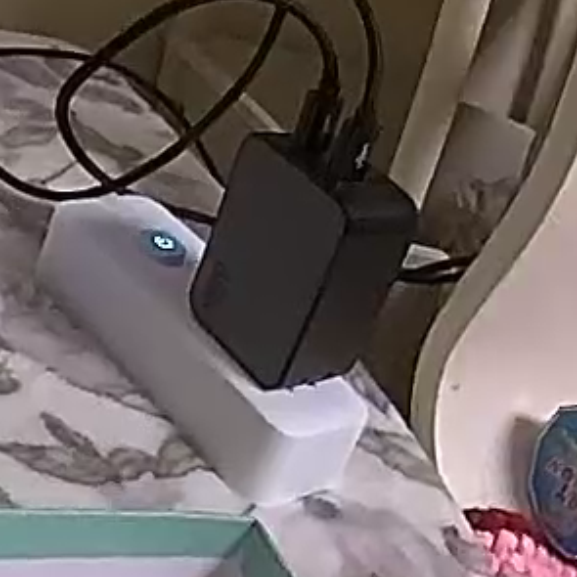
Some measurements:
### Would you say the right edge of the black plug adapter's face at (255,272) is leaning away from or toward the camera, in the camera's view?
Toward

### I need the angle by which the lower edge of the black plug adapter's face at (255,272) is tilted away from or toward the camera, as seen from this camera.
Away by 10 deg

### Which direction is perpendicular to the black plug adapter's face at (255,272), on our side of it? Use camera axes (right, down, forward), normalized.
x=-0.60, y=0.14, z=-0.79

